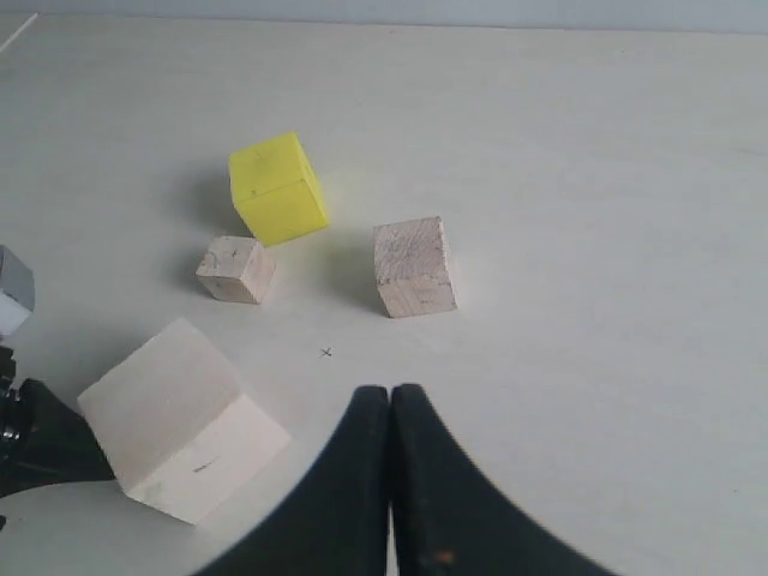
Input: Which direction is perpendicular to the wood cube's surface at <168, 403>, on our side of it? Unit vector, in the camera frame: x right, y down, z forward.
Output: [-0.22, -0.54, -0.81]
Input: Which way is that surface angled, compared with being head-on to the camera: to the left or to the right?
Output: left
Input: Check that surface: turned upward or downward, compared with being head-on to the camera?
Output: up
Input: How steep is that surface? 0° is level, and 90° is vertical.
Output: 1 degree
